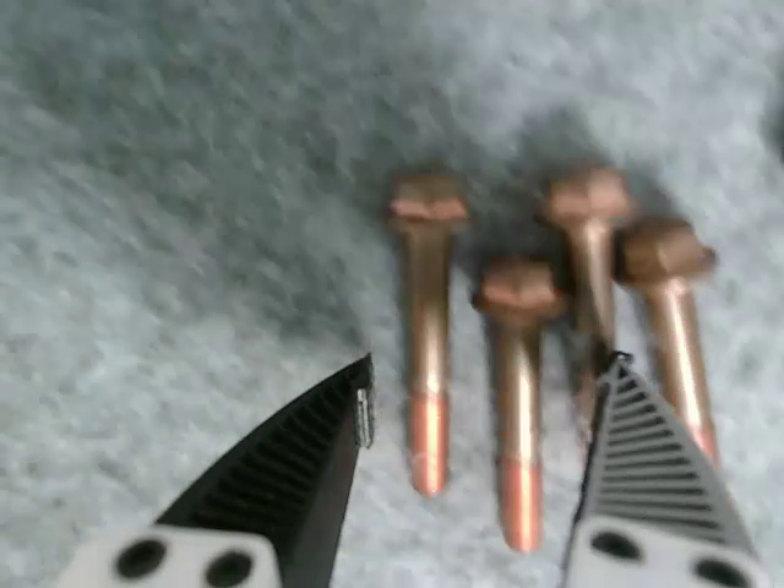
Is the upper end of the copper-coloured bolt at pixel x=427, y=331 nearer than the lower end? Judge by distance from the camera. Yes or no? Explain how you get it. Ends: upper x=427, y=174; lower x=428, y=495
Axis, lower to upper (right, down, forward): (-0.02, -0.97, -0.25)
Result: Yes
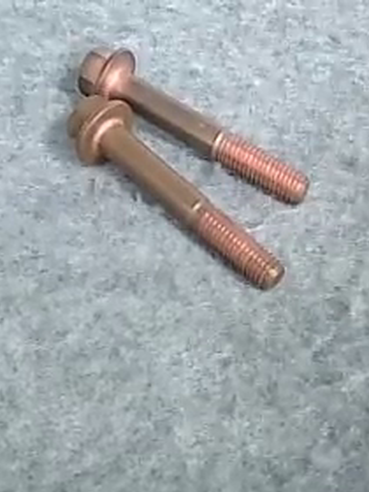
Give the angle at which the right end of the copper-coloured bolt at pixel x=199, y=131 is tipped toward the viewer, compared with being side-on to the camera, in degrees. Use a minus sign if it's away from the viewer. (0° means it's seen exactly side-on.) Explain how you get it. Ends: right x=304, y=196; left x=84, y=59
Axis, left to right (right, down, forward): (0.83, 0.50, -0.24)
Result: 17
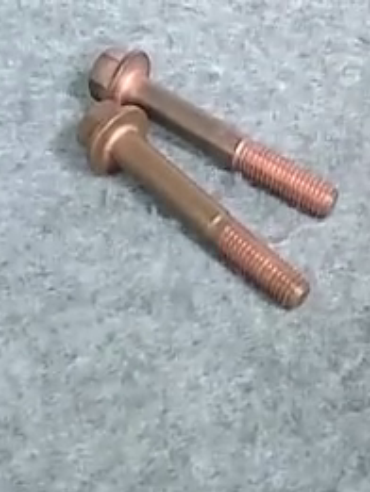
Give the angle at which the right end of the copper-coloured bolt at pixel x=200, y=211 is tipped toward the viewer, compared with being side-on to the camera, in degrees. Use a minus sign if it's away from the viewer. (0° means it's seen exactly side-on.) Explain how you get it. Ends: right x=302, y=301; left x=87, y=112
Axis, left to right (right, down, forward): (0.69, 0.60, -0.39)
Result: 24
